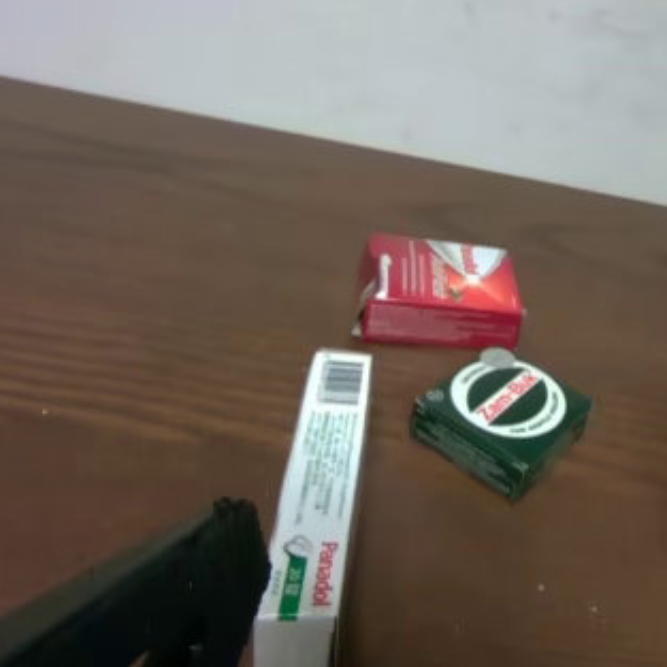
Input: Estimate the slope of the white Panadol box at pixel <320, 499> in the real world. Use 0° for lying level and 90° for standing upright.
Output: 1 degree
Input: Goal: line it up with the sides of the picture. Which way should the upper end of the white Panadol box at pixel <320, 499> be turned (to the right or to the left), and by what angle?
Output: turn it to the left by 8 degrees
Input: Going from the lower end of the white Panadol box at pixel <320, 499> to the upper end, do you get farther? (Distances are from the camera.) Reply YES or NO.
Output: YES
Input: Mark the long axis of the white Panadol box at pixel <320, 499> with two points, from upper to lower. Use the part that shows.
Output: <342, 351> and <295, 665>
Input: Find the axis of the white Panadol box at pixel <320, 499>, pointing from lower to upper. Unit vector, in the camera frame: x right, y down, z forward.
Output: x=0.09, y=-0.60, z=0.80
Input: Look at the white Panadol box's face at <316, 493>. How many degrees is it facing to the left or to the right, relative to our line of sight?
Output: to the left by 2 degrees
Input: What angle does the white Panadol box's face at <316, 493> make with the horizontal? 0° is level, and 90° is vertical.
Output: 2 degrees
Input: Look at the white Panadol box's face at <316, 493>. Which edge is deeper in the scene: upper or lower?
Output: the upper edge
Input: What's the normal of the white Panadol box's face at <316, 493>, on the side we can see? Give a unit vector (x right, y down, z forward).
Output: x=0.01, y=-0.80, z=-0.60
